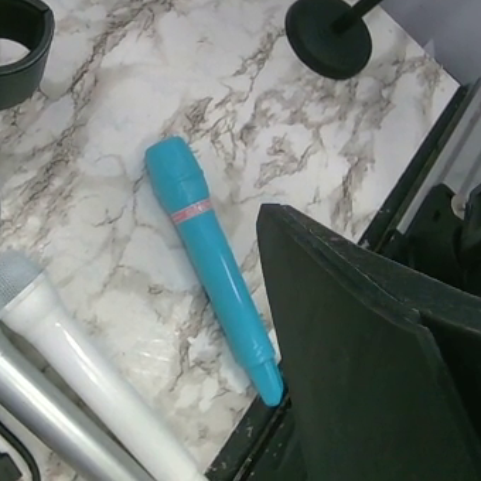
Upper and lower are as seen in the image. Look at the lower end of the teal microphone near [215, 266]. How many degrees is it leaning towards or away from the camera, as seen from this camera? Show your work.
Ends: lower [276, 405]; upper [161, 142]
Axis, upper to lower (right, down, forward): (0.40, 0.91, 0.08)
Result: 6° away.

